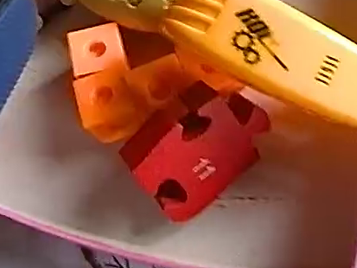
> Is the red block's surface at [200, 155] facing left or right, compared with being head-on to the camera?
right
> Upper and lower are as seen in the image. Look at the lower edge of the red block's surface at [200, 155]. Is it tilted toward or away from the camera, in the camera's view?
away
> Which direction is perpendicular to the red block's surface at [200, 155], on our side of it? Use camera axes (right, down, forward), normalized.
x=0.39, y=0.39, z=-0.83
